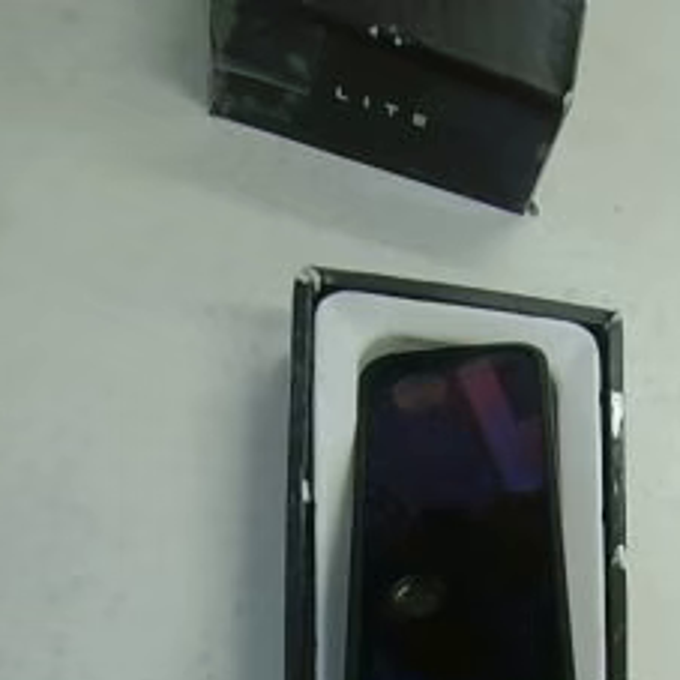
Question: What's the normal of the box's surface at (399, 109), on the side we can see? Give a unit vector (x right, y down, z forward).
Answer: [-0.22, 0.82, -0.53]

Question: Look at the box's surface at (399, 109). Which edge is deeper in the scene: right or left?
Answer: left

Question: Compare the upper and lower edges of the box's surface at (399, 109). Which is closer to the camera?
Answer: upper

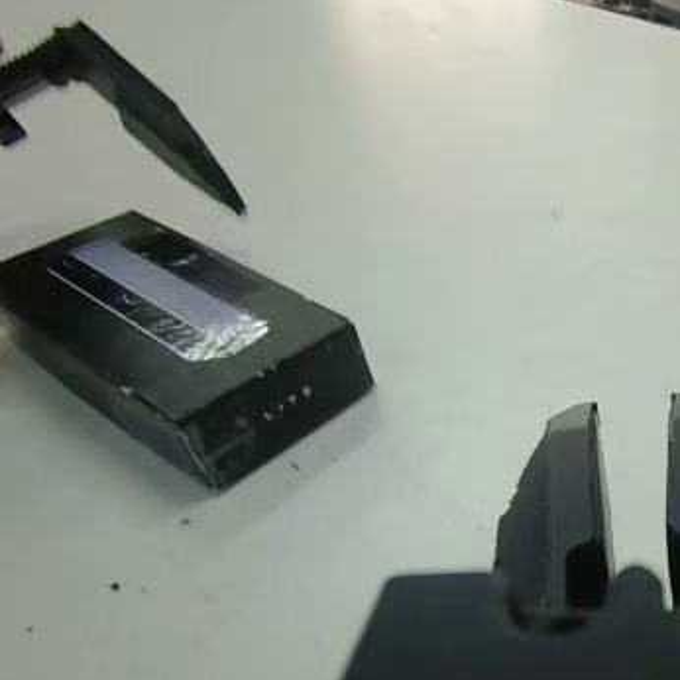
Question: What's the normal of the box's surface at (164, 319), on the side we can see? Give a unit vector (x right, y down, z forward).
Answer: [-0.24, -0.77, -0.59]

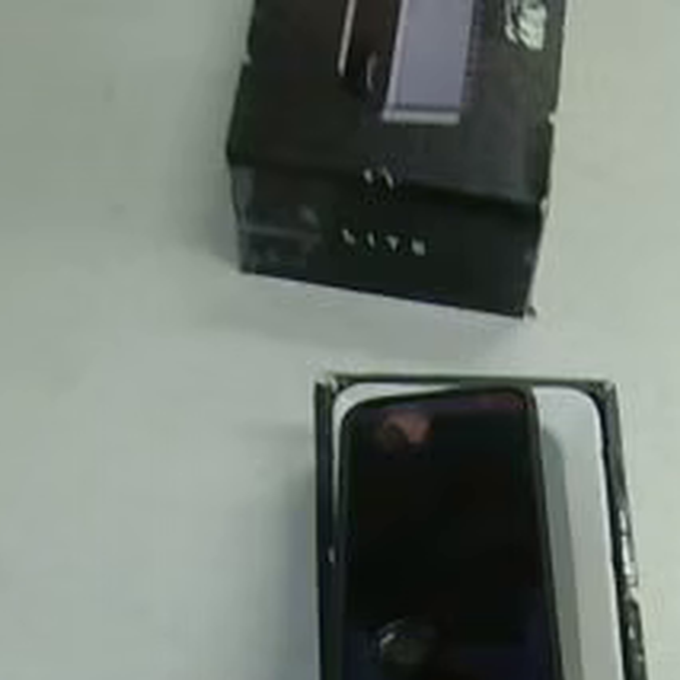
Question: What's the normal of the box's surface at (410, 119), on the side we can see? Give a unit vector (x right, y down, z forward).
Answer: [-0.01, -0.62, -0.78]

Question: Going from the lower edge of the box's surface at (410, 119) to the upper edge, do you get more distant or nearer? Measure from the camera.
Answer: more distant

